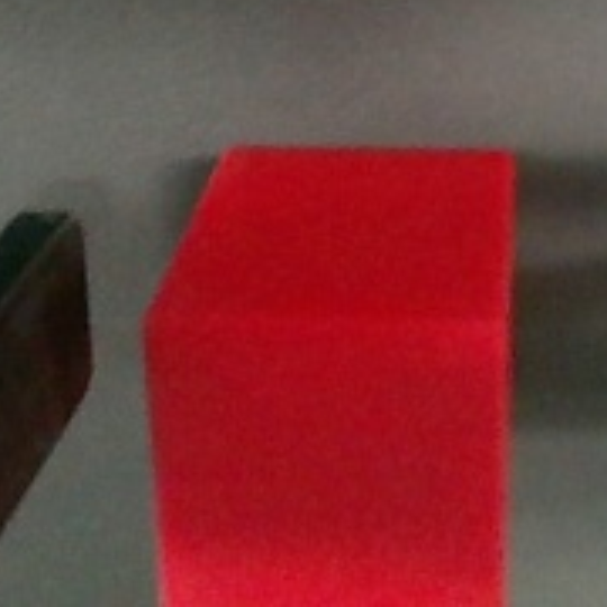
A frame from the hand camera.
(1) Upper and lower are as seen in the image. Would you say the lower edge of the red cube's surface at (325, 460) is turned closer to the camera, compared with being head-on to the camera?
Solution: No
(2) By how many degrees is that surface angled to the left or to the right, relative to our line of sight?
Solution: 8° to the left
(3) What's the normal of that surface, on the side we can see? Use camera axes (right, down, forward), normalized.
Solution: [-0.14, 0.51, -0.85]
